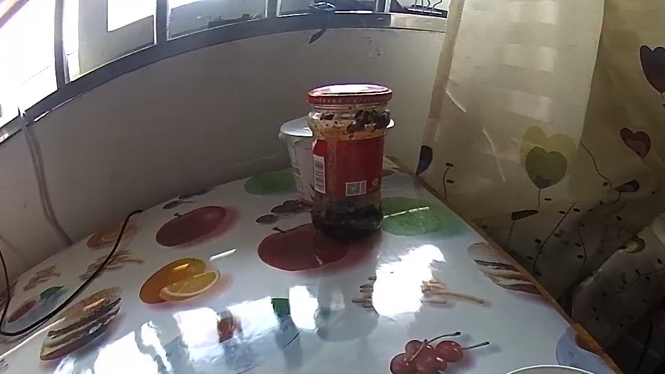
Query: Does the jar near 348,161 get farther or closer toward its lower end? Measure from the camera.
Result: Farther
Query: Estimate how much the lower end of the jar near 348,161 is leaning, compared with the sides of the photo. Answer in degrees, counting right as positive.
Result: 1
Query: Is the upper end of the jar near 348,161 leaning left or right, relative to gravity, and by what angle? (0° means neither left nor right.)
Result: 1° left
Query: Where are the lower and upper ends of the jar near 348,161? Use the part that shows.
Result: 350,239 and 348,84
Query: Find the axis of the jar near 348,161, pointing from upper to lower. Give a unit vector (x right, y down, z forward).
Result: x=0.07, y=0.93, z=0.36
